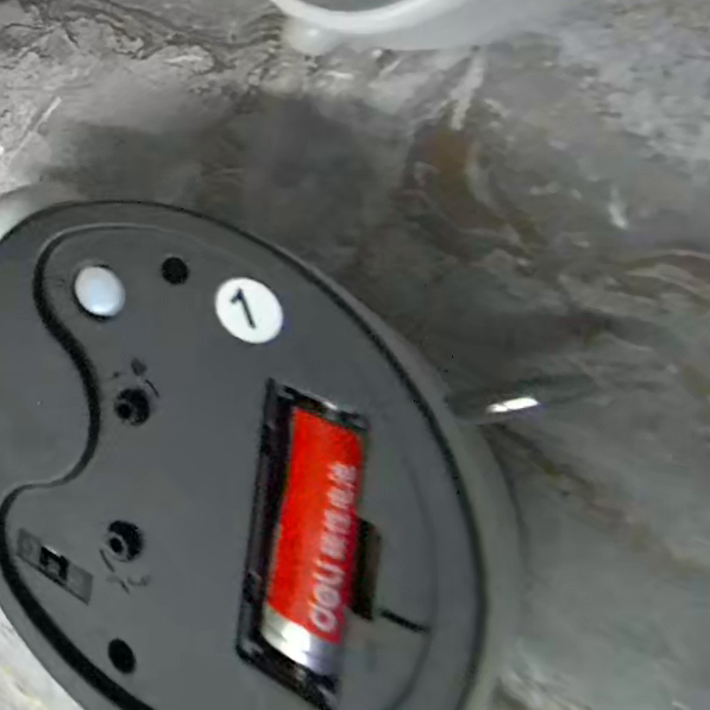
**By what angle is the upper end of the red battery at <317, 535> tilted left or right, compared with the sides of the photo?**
right by 7°

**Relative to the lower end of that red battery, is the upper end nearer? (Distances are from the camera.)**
yes

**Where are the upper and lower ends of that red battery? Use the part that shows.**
<333, 412> and <301, 666>

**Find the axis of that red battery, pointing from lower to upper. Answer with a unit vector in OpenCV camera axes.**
(0.22, -0.97, -0.11)

